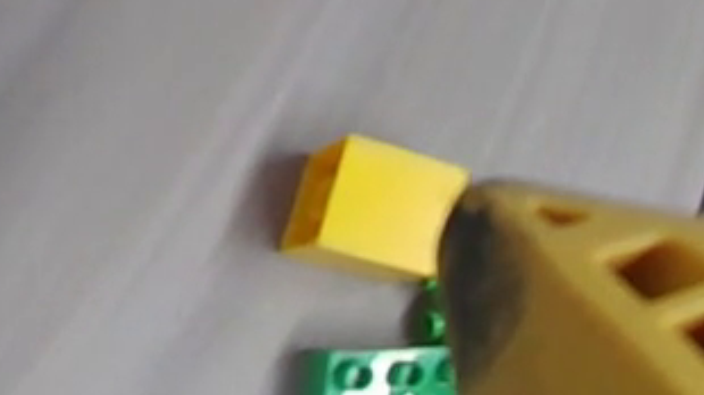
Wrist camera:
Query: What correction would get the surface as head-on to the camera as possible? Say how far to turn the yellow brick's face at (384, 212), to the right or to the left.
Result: turn it left by 25 degrees
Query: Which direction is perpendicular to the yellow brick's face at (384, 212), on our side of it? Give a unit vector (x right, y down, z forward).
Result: [0.38, -0.08, -0.92]
